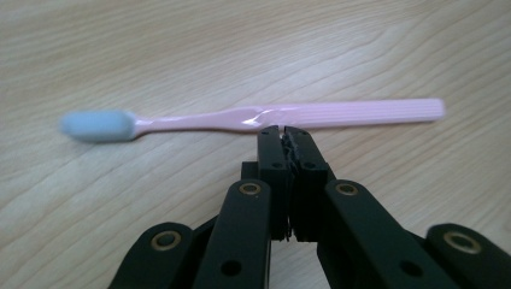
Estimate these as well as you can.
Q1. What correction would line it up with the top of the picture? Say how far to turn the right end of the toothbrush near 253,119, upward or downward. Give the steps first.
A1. Ends: right 444,108; left 61,130
Result: Turn it 3° down.

